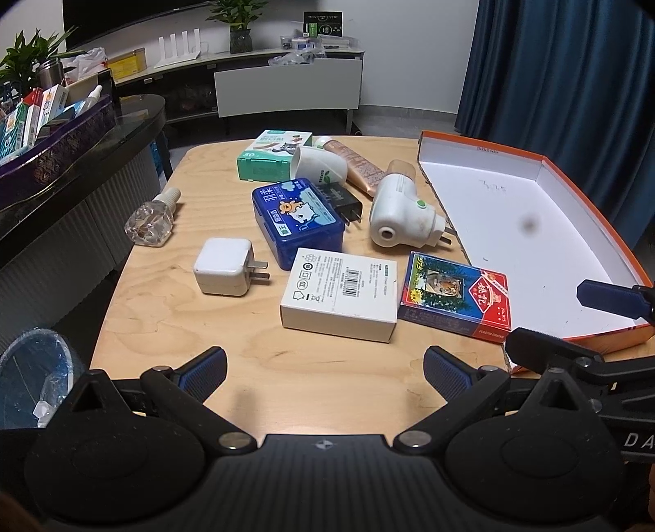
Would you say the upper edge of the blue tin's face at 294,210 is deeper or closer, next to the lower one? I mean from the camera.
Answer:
deeper
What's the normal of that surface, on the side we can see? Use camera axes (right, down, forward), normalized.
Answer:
[-0.01, -0.68, -0.73]
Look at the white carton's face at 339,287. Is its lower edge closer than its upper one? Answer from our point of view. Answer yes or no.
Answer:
yes
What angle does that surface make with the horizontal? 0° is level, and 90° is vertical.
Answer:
2 deg
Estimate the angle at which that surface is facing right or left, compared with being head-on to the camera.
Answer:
right by 3 deg
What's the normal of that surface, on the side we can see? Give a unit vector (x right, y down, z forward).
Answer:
[0.00, -0.68, -0.74]
